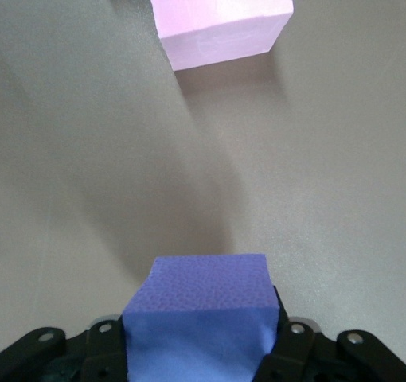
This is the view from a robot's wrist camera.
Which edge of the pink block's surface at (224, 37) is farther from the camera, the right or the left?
right

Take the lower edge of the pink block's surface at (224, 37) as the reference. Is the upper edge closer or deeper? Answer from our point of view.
closer

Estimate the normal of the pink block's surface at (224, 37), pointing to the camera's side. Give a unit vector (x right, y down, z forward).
x=0.21, y=0.97, z=0.10

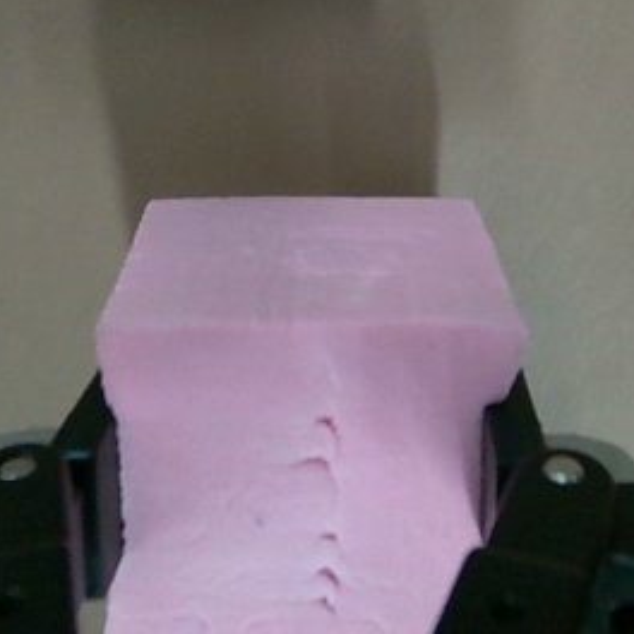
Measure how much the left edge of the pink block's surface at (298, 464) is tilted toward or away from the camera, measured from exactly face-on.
0°

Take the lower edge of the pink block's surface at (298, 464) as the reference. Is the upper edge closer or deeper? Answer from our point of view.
closer

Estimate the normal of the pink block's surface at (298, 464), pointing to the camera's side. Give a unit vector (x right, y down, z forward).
x=0.01, y=0.40, z=-0.92

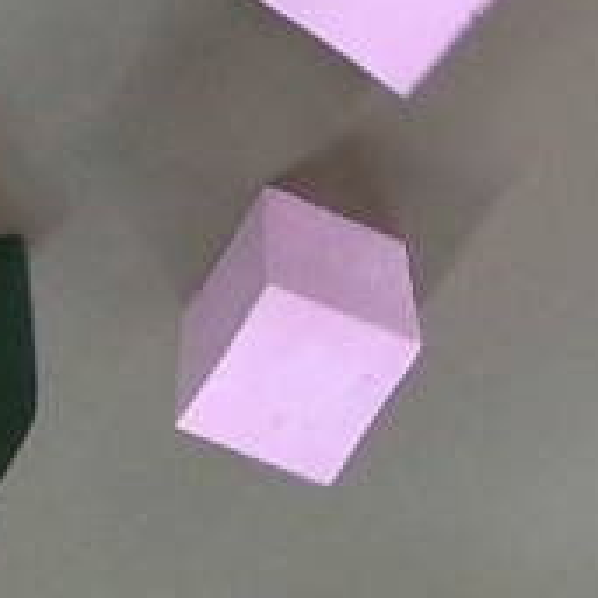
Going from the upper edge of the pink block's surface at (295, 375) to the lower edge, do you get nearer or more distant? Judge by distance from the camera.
more distant

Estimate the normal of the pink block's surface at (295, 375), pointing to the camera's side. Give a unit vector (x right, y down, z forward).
x=-0.01, y=0.59, z=-0.81

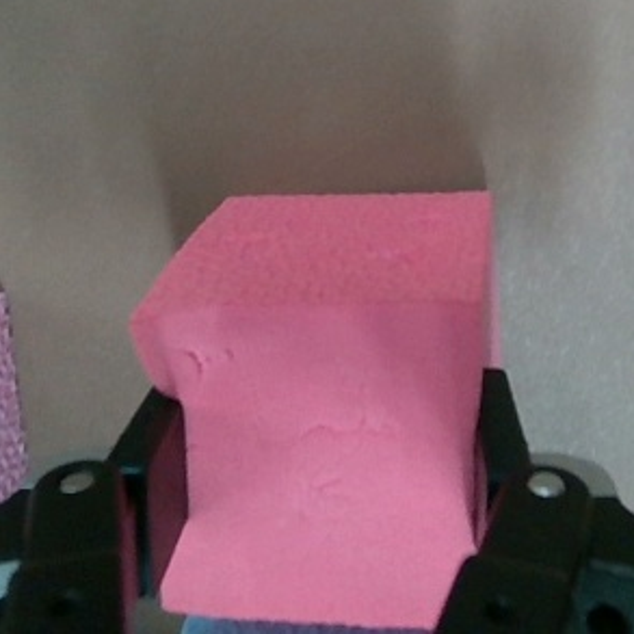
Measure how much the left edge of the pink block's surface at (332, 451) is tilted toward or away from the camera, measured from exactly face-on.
9° away

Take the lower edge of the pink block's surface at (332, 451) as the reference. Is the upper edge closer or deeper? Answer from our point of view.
closer

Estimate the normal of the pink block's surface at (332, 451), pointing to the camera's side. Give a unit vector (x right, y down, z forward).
x=-0.16, y=0.42, z=-0.90

